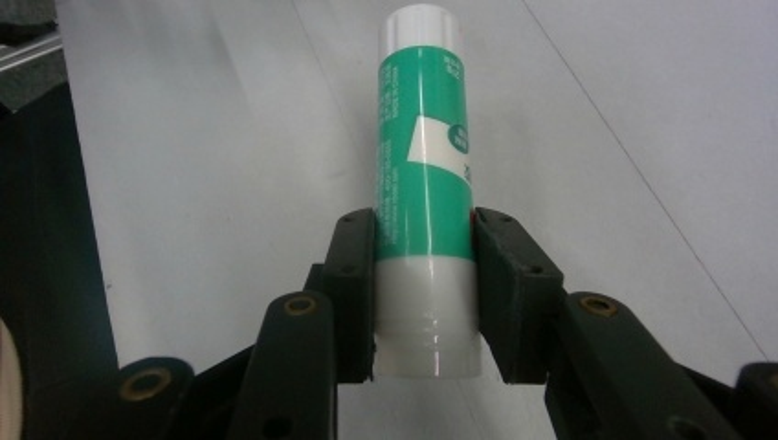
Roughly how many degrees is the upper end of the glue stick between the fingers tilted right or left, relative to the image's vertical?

1° left.

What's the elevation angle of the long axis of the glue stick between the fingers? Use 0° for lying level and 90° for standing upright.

2°.

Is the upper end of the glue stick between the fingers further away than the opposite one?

Yes.

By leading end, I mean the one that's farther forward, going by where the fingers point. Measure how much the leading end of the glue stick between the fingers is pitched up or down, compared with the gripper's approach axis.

53° up.

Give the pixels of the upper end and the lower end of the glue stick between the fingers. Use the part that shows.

x=420, y=4 and x=427, y=377

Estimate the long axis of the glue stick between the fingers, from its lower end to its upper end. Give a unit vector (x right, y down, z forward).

x=0.01, y=-0.95, z=0.32

